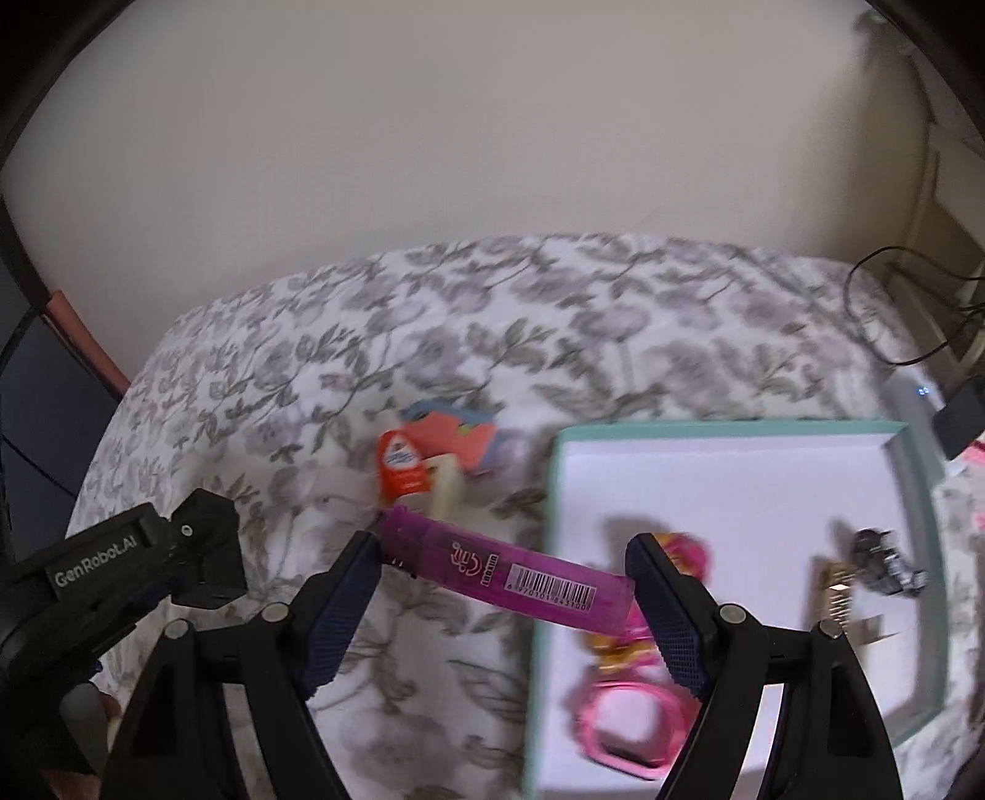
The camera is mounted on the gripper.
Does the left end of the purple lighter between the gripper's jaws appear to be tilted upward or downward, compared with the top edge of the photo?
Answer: upward
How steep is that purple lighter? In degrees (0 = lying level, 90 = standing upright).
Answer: 10 degrees
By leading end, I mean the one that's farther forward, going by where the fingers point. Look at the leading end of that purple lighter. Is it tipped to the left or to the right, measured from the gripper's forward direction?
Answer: to the left
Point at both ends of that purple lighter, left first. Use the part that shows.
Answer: (375, 526) and (630, 612)
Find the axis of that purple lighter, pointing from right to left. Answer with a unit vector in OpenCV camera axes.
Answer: x=-0.94, y=-0.26, z=0.23
